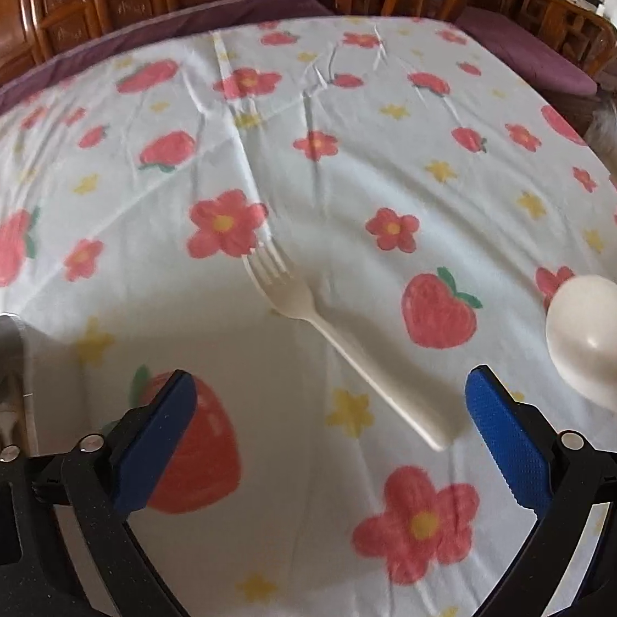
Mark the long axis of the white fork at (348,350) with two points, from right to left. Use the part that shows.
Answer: (449,444) and (249,252)
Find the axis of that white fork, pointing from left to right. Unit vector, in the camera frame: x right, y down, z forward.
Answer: [0.69, 0.68, -0.26]
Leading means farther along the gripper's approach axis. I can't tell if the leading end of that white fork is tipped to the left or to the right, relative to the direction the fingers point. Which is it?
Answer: Left.
